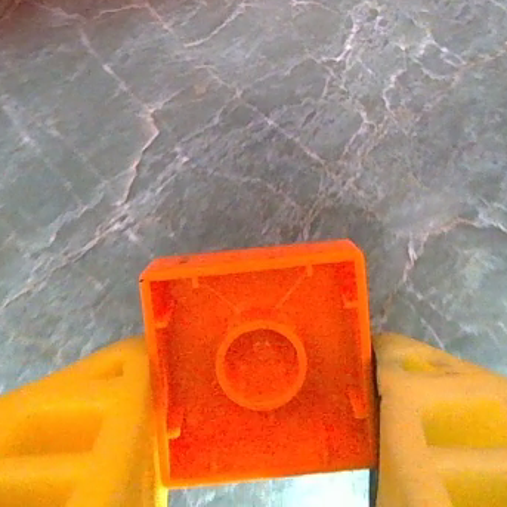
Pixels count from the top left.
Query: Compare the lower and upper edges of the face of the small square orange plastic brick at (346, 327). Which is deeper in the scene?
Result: Lower.
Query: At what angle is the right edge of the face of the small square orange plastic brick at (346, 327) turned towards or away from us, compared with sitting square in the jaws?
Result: 2 deg towards.
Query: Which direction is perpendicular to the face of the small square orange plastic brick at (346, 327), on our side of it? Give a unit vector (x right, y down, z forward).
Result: x=-0.08, y=0.13, z=-0.99
